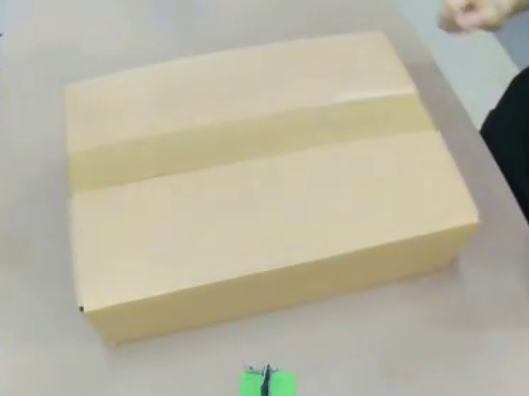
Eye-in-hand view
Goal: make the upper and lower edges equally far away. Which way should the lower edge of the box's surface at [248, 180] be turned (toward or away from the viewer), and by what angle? turn it away from the viewer by 34°
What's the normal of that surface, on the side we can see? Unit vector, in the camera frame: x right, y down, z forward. x=0.02, y=-0.53, z=-0.85
